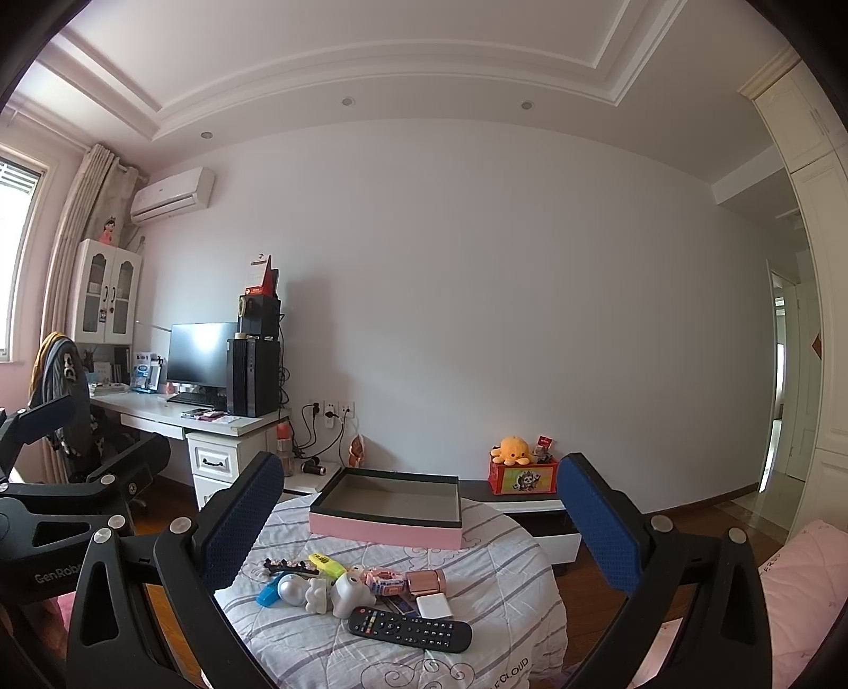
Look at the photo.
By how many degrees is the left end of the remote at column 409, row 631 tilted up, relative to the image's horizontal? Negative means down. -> 9
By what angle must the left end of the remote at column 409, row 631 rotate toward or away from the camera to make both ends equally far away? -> Turn it 11 degrees toward the camera.
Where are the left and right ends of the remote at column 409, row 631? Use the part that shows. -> column 348, row 618 and column 471, row 637
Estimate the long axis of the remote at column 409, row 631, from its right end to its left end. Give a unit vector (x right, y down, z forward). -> (-0.98, 0.03, 0.21)
